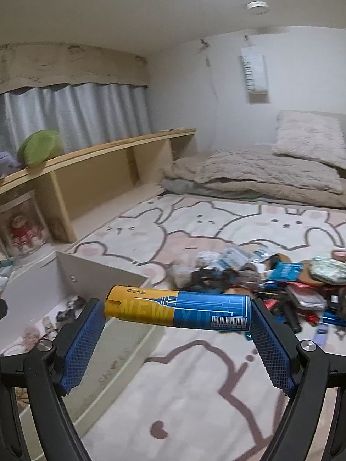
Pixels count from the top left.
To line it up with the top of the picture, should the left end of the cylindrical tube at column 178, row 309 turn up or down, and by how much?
turn it 6° down
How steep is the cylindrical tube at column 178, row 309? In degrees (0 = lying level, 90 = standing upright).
5°
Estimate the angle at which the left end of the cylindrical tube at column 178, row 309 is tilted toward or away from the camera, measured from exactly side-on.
12° away
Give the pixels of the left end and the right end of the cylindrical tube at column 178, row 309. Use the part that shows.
column 105, row 299 and column 251, row 314
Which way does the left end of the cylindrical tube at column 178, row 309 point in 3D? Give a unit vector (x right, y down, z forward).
(-0.97, -0.03, 0.24)
